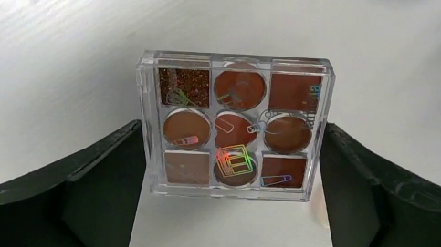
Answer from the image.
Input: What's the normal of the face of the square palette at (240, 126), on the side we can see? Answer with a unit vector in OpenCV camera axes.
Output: x=-0.06, y=0.58, z=-0.81
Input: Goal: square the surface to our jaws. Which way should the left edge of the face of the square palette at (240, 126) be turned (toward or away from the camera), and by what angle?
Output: 0°
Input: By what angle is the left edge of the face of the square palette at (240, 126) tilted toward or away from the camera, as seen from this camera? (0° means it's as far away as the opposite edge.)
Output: Away from the camera by 1°
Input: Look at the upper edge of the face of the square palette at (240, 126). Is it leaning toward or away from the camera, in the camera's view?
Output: Toward the camera
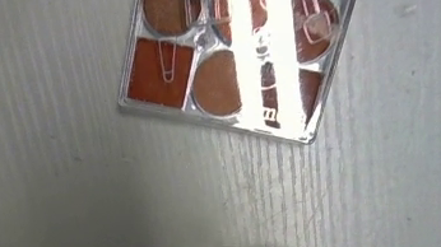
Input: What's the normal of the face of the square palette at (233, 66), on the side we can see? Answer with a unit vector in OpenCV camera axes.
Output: x=0.09, y=-0.08, z=-0.99
